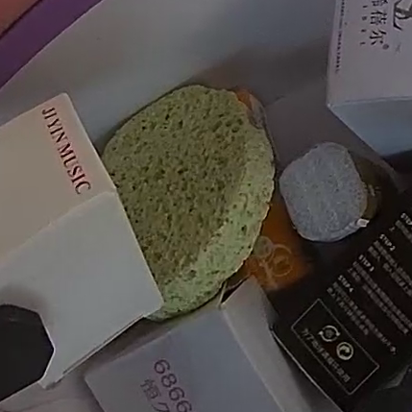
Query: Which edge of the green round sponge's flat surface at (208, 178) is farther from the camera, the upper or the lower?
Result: Upper.
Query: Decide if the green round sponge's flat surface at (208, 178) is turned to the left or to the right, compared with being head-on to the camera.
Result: Left.
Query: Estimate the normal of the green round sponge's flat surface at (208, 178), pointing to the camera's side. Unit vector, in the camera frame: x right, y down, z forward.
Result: (-0.59, -0.45, -0.67)
